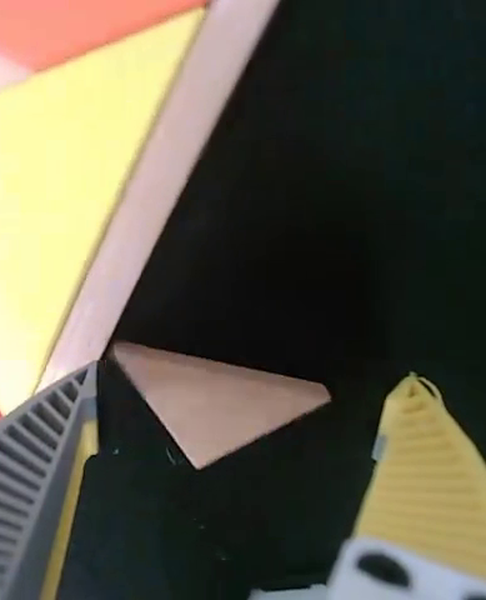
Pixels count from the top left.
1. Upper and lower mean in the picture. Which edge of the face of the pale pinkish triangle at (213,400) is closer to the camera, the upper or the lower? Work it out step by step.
Normal (right, down, forward): x=0.11, y=0.32, z=-0.94
Result: the upper edge
